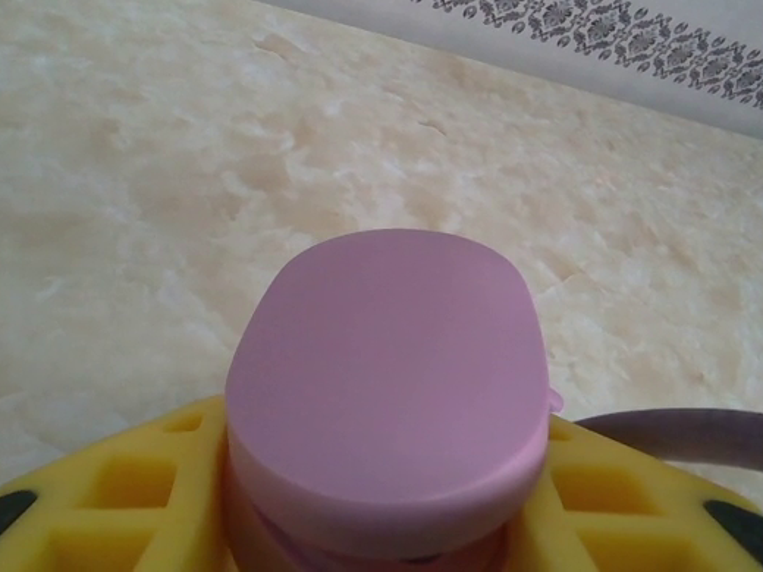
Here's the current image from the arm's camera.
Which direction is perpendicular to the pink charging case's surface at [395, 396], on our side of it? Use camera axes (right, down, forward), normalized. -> x=0.00, y=-0.77, z=-0.64
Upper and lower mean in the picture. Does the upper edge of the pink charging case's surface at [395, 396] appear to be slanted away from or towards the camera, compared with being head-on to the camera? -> away from the camera
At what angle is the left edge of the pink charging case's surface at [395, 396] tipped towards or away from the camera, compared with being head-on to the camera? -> towards the camera by 1°
